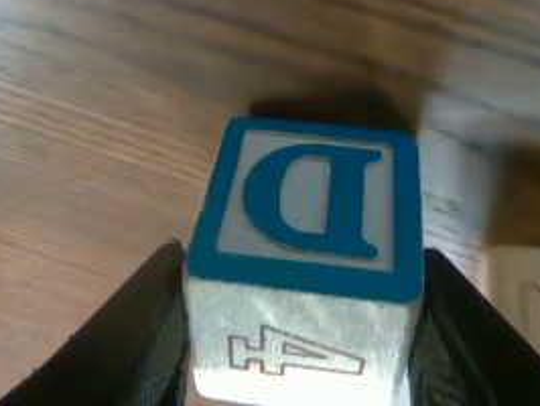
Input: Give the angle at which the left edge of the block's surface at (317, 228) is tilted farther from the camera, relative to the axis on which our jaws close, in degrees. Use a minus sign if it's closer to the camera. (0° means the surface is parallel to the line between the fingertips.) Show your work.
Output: Normal (right, down, forward): [-0.01, -0.60, -0.80]
Line between the fingertips: [1.00, 0.01, -0.04]
Result: -1
